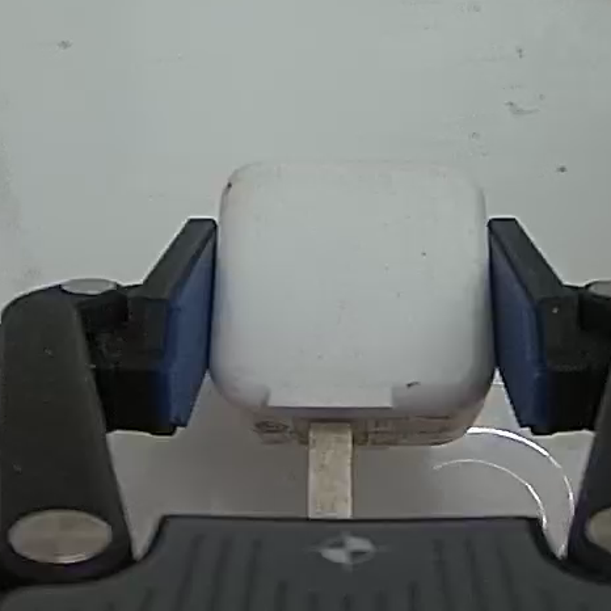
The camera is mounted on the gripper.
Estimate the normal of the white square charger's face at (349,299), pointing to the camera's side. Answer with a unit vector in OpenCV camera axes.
x=-0.02, y=-0.39, z=-0.92
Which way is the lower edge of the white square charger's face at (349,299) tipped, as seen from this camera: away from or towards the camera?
towards
